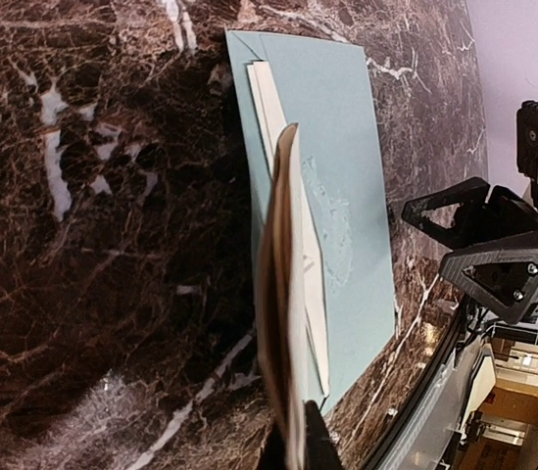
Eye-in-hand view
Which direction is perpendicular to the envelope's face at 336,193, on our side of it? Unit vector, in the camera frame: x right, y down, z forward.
x=0.71, y=0.08, z=-0.70

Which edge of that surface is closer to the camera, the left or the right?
left

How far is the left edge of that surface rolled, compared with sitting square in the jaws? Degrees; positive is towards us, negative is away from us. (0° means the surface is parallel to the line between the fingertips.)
50

